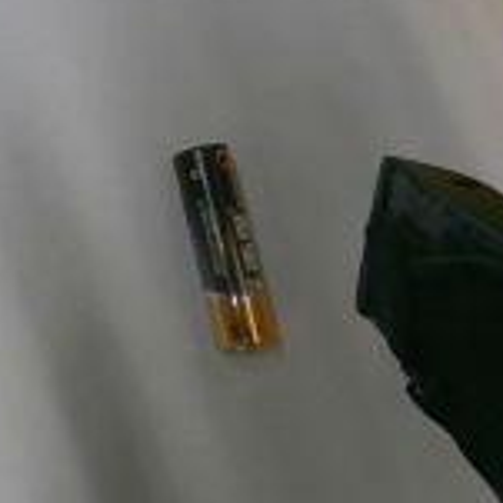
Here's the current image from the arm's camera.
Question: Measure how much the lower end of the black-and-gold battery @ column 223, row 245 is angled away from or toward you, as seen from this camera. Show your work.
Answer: Ends: lower column 248, row 348; upper column 200, row 147
Axis, upper to lower (right, down, forward): [0.22, 0.98, 0.00]
Result: 1° toward me.

